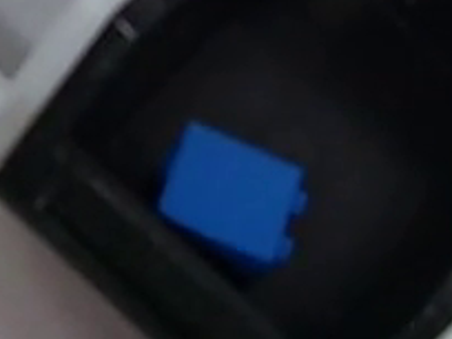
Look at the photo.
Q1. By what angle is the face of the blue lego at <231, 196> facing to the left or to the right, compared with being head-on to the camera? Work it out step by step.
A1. Normal (right, down, forward): x=0.32, y=-0.32, z=-0.89
Result: 20° right

